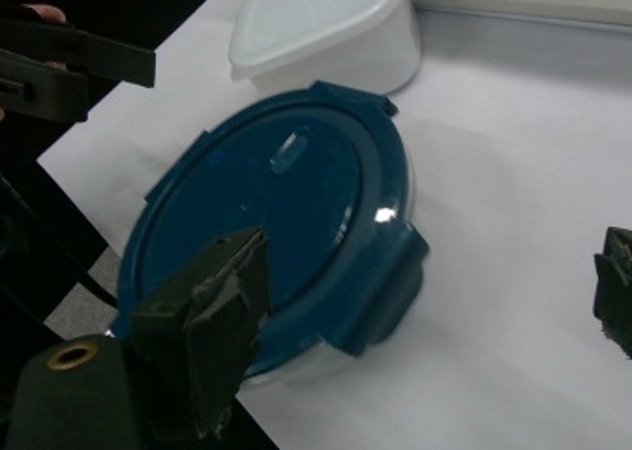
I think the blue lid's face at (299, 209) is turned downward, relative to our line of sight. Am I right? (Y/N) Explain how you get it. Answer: Normal (right, down, forward): (-0.49, -0.48, -0.72)
Result: N
